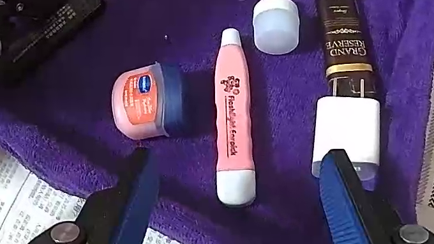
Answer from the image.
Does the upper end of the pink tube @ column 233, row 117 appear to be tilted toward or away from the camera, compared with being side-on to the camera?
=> Away.
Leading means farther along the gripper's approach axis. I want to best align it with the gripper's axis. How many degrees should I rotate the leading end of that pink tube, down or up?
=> Turn it down by 42°.
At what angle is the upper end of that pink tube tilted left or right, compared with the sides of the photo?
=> Left by 1°.
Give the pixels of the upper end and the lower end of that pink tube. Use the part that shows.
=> column 231, row 29 and column 235, row 206
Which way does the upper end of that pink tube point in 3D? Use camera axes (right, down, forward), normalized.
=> (0.00, -0.92, 0.40)
